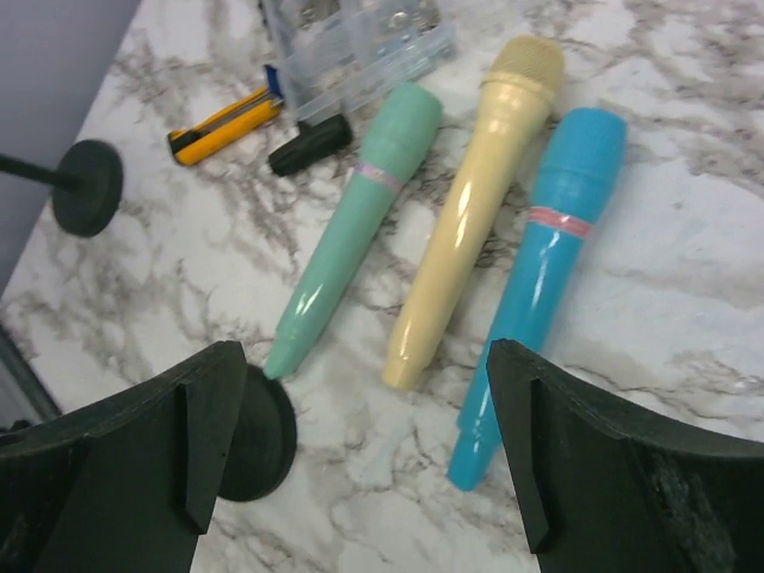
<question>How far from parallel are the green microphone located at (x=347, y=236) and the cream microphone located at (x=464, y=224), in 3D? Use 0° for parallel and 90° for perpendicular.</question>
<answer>7°</answer>
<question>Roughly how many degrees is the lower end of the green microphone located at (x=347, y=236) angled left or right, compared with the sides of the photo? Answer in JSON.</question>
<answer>{"direction": "left", "degrees": 28}</answer>
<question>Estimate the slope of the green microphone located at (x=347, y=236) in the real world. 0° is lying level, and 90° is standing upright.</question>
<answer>4°</answer>
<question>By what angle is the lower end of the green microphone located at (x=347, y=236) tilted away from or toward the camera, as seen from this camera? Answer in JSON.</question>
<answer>{"direction": "away", "degrees": 8}</answer>
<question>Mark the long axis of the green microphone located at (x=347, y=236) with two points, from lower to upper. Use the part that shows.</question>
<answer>(x=274, y=378) and (x=424, y=89)</answer>
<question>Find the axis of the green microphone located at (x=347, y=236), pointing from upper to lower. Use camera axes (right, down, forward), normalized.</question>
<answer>[-0.47, 0.86, 0.19]</answer>
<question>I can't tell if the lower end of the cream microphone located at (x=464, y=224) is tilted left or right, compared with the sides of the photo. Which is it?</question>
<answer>left</answer>
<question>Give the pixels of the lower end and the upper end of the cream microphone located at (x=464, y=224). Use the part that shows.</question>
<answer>(x=395, y=387) and (x=543, y=38)</answer>
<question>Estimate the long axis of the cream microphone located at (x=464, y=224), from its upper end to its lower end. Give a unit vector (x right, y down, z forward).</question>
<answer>[-0.37, 0.92, 0.14]</answer>
